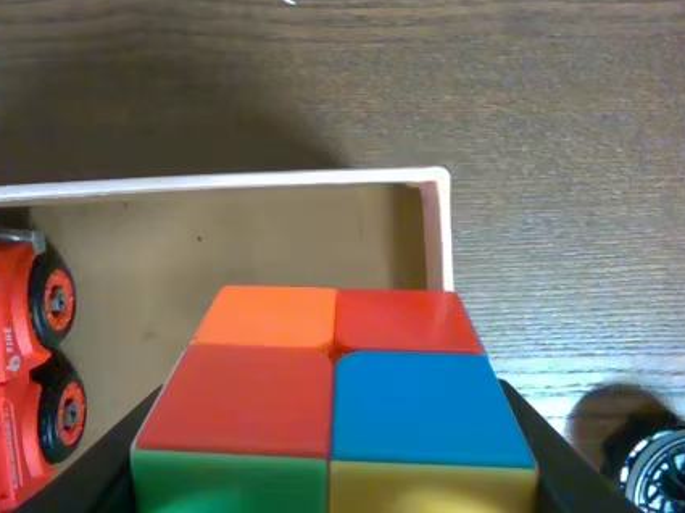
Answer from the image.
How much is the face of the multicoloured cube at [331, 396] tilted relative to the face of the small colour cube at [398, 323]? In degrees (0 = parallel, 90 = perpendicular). 0°
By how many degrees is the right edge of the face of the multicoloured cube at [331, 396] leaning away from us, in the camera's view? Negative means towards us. 5
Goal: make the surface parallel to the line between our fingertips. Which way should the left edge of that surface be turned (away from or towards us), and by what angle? turn it 2° away from us
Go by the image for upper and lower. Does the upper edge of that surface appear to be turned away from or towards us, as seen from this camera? away from us
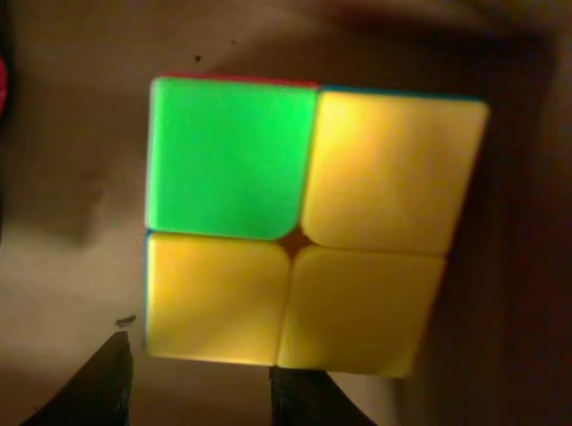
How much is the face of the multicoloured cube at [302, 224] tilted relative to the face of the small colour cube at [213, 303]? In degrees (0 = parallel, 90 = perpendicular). 2°
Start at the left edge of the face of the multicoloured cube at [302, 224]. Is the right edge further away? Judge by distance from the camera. yes
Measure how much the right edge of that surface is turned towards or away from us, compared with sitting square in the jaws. 3° towards us
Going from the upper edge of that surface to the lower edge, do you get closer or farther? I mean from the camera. farther
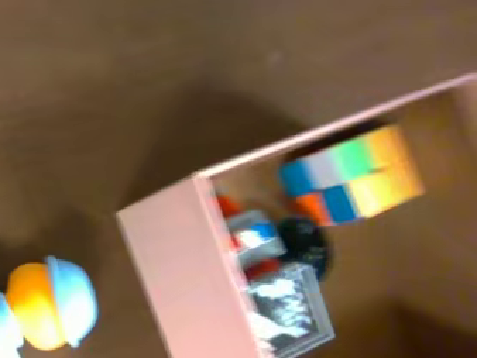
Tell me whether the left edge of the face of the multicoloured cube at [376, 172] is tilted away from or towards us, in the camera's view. towards us
